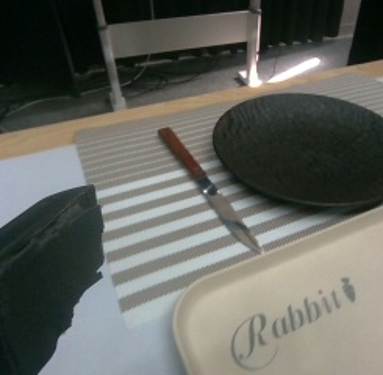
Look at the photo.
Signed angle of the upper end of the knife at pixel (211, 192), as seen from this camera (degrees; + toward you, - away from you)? -42
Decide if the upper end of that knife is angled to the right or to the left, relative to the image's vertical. left
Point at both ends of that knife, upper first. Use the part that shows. (162, 127) and (258, 255)
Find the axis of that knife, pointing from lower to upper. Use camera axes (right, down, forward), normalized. x=-0.43, y=-0.61, z=0.66
